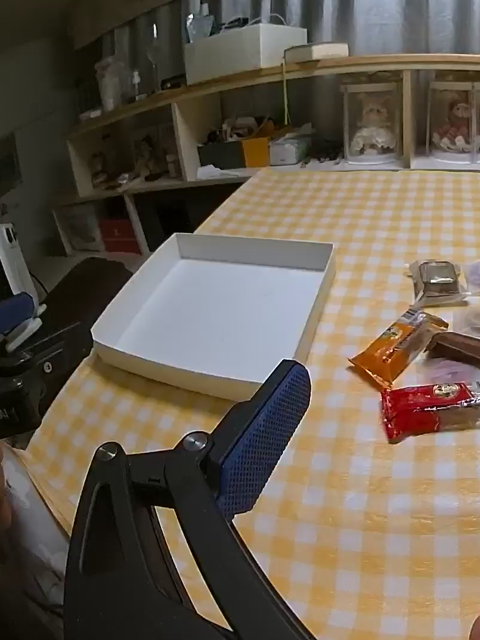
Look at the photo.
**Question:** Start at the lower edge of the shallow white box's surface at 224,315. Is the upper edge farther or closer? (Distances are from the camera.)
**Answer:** Farther

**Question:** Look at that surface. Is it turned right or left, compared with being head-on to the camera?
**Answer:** Left

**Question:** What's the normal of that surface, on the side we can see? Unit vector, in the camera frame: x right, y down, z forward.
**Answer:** x=-0.26, y=-0.73, z=-0.63

